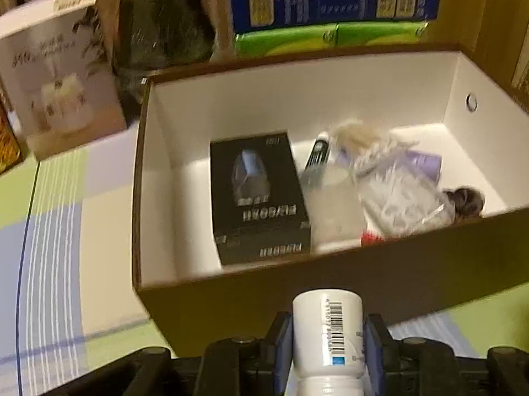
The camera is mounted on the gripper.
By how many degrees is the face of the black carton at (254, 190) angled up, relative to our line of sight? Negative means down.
46
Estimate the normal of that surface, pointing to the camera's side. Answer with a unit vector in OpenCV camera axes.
(-0.06, -0.70, -0.71)
